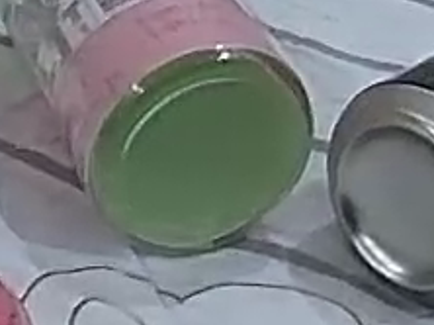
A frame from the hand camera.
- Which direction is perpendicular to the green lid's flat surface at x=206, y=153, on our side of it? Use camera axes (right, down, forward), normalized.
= (0.39, 0.50, -0.77)
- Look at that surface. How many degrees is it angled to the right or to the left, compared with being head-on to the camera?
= Right by 26°
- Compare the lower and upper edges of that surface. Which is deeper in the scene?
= Lower
